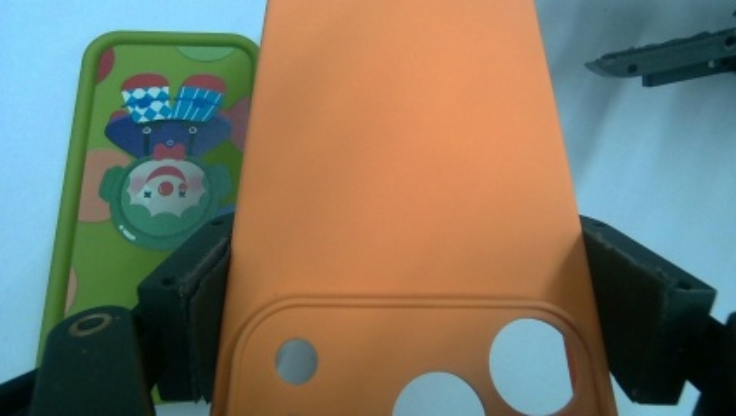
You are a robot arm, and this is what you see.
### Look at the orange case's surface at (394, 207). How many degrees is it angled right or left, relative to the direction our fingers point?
1 degree right

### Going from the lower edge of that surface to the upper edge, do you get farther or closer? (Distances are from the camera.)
farther

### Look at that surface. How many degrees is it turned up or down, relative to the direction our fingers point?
38 degrees up

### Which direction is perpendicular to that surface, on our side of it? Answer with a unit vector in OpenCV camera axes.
(0.01, -0.35, -0.94)

